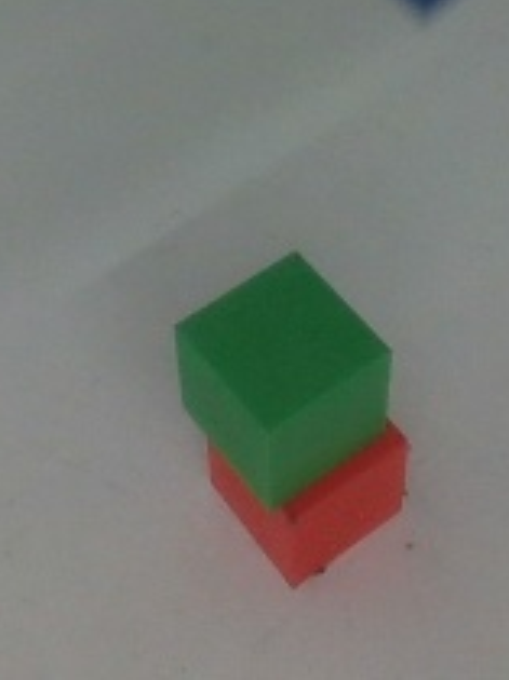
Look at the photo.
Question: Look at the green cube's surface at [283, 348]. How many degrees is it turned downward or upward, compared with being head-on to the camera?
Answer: upward by 28 deg

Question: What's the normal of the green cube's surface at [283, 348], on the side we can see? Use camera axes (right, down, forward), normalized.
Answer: [-0.01, -0.48, -0.88]

